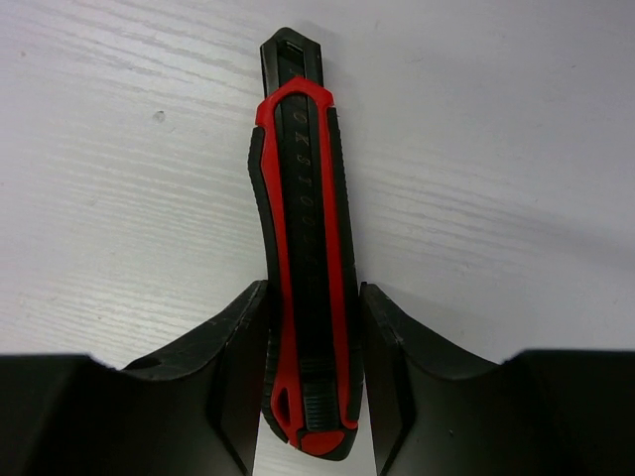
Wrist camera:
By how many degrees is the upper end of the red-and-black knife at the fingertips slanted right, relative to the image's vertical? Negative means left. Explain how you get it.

Ends: upper (288, 27); lower (323, 462)
Result: -5

